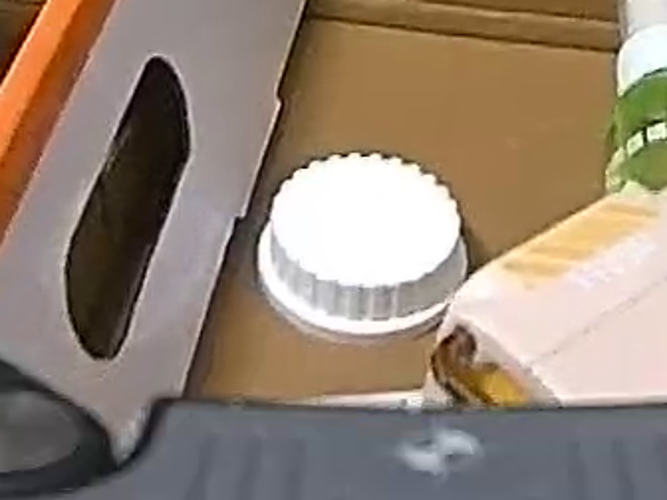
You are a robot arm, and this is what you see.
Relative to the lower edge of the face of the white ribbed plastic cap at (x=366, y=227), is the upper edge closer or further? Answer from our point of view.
Further

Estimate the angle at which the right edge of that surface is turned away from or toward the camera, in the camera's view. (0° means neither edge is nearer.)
1 degree away

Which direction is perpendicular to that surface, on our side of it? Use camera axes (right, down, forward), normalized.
(-0.01, -0.65, -0.76)

